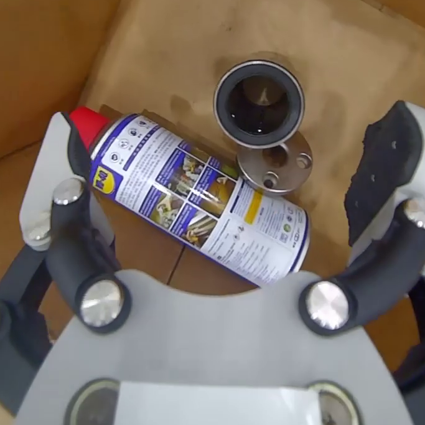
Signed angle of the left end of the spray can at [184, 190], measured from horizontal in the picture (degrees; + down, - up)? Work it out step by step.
Ends: left [68, 117]; right [302, 263]
Result: -32

